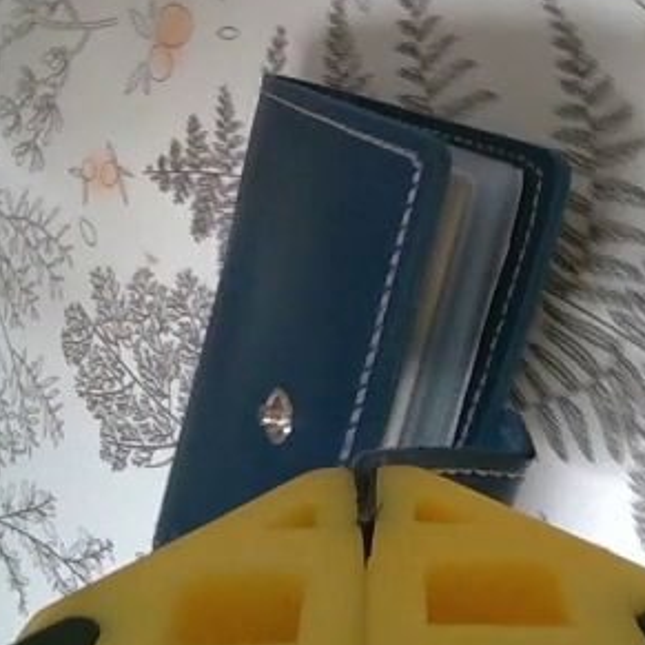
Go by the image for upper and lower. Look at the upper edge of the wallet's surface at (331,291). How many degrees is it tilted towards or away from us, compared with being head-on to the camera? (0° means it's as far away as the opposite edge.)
5 deg away

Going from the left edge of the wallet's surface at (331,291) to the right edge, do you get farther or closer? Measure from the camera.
Closer

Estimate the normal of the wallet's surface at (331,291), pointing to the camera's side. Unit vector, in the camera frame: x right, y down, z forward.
x=-0.86, y=-0.03, z=-0.51

